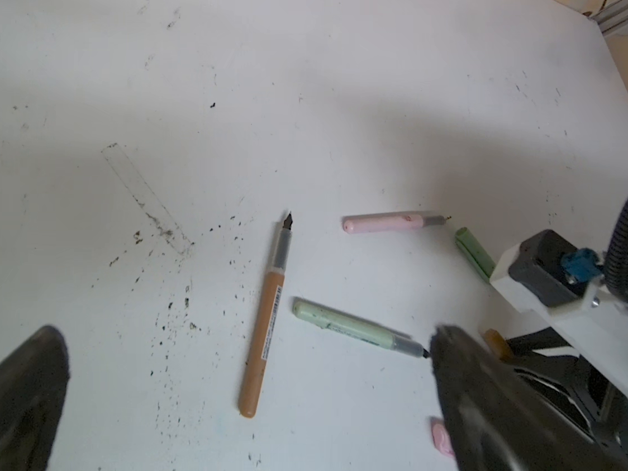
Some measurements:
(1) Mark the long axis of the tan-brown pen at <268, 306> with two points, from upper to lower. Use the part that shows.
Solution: <289, 214> and <244, 416>
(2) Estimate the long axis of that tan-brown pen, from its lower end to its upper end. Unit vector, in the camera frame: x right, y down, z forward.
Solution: (0.20, -0.93, 0.32)
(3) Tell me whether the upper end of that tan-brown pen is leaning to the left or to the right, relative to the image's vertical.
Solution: To the right.
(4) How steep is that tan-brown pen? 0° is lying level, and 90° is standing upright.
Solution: 0°.
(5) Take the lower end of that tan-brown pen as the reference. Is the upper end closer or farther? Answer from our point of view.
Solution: Farther.
